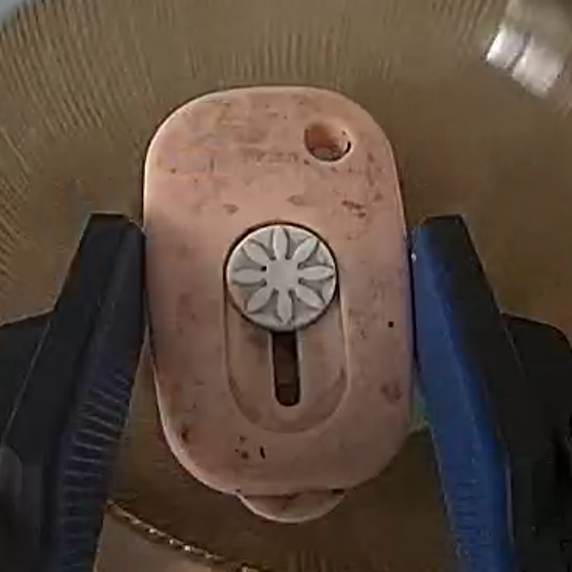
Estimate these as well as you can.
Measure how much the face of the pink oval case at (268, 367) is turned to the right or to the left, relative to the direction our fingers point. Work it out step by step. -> Normal (right, down, forward): x=-0.02, y=-0.10, z=-0.99
Fingers: x=-0.03, y=-0.54, z=0.84
Result: 4 degrees to the left.
